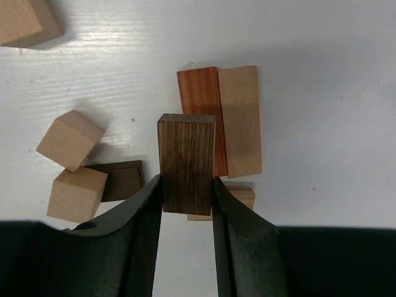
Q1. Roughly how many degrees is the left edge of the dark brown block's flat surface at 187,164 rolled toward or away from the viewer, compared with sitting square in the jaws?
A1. away from the viewer by 5°

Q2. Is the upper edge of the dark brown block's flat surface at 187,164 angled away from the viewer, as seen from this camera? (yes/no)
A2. no

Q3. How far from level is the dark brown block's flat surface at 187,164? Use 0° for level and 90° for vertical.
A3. 12°

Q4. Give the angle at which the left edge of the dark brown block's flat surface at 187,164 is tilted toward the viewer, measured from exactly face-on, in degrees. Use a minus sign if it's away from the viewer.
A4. -8

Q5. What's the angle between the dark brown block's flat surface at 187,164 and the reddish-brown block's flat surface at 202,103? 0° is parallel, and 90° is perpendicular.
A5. 12°

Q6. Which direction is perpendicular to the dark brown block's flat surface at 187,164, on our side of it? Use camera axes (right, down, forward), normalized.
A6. x=-0.09, y=0.41, z=-0.91

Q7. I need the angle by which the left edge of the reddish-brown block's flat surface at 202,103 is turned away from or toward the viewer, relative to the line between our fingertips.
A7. toward the viewer by 6°

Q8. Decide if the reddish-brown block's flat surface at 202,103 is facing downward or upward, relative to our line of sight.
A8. downward

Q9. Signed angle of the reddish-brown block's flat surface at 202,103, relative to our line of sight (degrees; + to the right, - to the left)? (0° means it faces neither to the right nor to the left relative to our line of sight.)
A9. 7

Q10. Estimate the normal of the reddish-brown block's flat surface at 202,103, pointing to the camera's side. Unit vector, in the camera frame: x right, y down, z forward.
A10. x=0.10, y=0.34, z=-0.94

